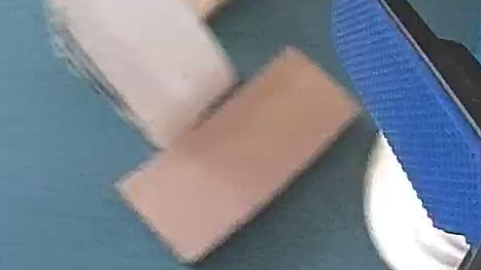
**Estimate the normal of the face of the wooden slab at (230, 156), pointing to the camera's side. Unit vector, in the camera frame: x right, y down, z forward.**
x=0.17, y=-0.24, z=-0.96

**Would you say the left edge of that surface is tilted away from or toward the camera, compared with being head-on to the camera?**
Toward the camera.

